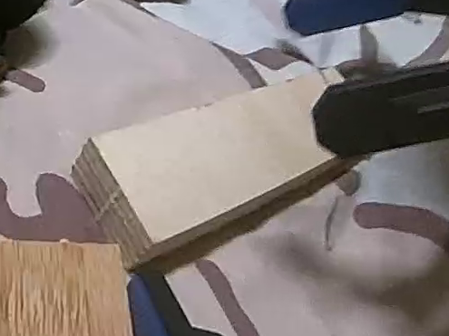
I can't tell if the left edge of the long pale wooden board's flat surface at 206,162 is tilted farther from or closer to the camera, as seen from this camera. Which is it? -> closer
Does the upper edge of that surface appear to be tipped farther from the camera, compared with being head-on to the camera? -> yes
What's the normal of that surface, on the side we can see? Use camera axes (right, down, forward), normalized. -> x=0.53, y=-0.52, z=-0.67
